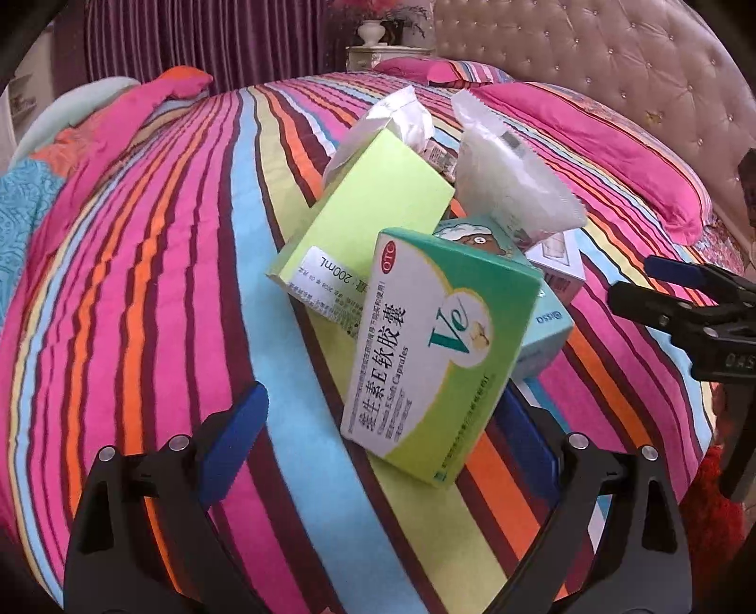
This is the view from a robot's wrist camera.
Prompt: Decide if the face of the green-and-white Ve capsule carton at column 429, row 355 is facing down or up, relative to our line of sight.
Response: down

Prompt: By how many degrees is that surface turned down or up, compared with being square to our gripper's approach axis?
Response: up by 4 degrees

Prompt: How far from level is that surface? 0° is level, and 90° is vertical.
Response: 55 degrees

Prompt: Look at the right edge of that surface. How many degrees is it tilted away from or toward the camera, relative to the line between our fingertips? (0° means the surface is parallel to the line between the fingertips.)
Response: toward the camera by 27 degrees

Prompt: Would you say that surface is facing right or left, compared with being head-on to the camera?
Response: left

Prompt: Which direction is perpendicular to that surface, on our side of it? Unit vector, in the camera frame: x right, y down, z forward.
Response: [-0.44, 0.16, -0.88]

